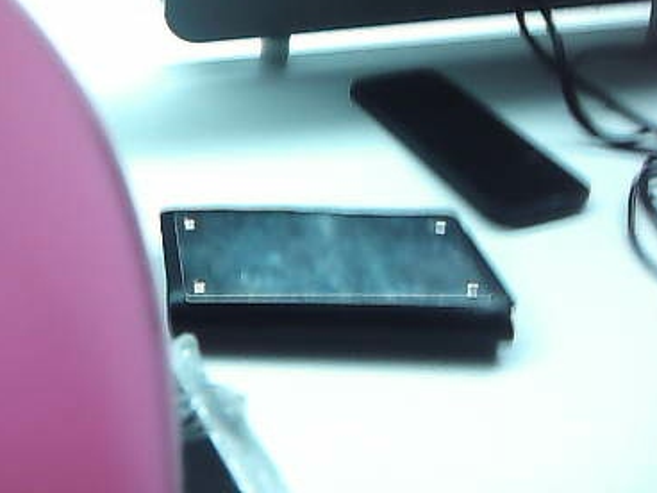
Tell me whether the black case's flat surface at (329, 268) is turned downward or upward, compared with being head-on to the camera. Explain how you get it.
Normal (right, down, forward): (0.16, -0.72, -0.68)
Result: up

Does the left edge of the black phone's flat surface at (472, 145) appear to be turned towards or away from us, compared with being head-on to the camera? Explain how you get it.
Normal (right, down, forward): (0.12, -0.75, -0.65)
Result: towards

